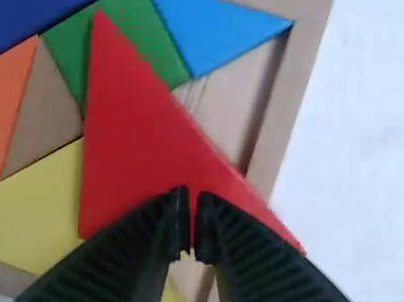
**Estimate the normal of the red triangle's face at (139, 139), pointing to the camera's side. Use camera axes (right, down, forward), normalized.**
x=-0.21, y=0.12, z=-0.97

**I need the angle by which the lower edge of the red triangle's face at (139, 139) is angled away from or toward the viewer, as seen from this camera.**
6° away

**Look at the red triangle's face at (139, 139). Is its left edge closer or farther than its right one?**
farther

